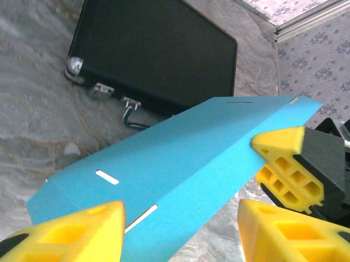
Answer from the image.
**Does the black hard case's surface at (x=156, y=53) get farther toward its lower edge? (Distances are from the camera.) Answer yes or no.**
no

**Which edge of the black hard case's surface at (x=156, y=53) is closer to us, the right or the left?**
left

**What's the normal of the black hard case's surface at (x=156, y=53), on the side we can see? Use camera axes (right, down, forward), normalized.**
[0.58, -0.10, -0.81]

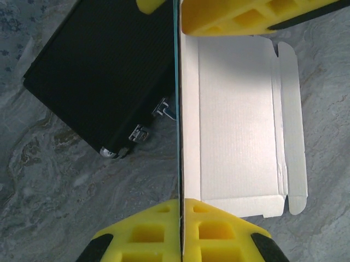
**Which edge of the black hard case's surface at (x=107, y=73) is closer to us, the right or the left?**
right

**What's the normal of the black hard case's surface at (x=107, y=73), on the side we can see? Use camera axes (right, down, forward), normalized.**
[-0.23, -0.14, -0.96]

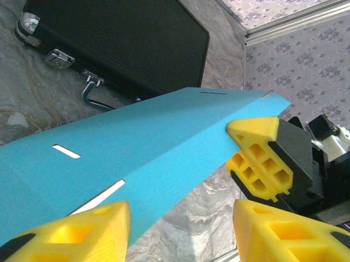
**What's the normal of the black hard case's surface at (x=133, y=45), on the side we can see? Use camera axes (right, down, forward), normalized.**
[0.71, -0.02, -0.70]

